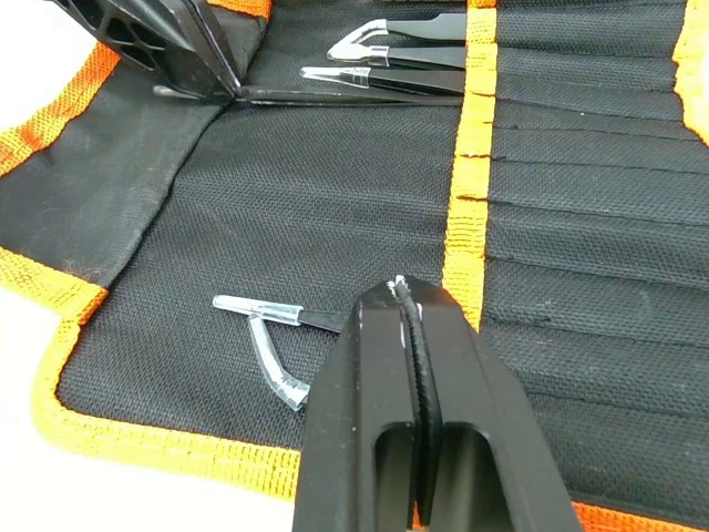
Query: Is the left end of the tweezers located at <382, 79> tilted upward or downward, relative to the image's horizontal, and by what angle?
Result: 5 degrees up.
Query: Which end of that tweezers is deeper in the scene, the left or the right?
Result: Left.
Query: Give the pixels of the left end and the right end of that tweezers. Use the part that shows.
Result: <300, 72> and <464, 86>
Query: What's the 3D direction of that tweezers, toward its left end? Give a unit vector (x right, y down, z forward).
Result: x=-0.94, y=-0.20, z=0.28
